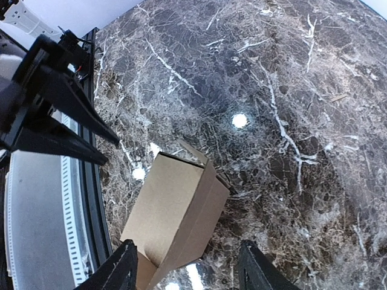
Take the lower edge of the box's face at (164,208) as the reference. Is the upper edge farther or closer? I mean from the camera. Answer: Farther
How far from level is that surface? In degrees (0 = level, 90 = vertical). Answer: 5°
